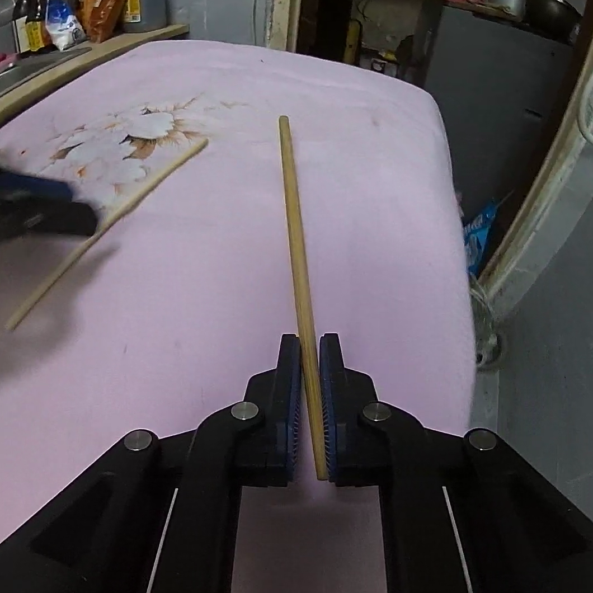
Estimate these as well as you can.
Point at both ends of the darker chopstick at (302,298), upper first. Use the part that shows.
(283,115) and (323,480)
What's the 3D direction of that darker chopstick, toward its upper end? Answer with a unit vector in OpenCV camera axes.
(-0.08, -0.81, 0.58)
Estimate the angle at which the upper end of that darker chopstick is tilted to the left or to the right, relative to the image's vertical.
left by 6°
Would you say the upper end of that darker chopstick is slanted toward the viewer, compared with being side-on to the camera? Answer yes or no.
no
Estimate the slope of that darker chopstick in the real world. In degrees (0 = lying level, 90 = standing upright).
0°
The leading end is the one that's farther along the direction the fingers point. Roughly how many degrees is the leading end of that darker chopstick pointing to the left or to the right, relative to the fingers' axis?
left by 6°
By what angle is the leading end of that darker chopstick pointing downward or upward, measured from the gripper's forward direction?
up by 33°
